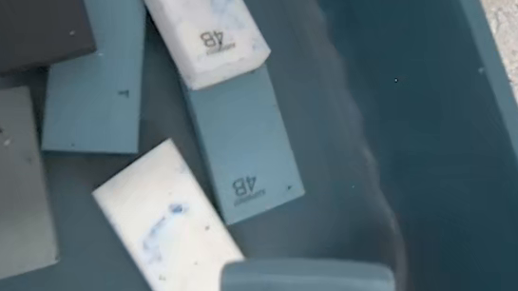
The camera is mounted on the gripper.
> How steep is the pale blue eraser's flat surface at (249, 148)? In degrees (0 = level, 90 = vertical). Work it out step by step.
Normal (right, down, forward): [0.24, -0.01, -0.97]
Up: [0.23, -0.02, -0.97]
Result: 1°
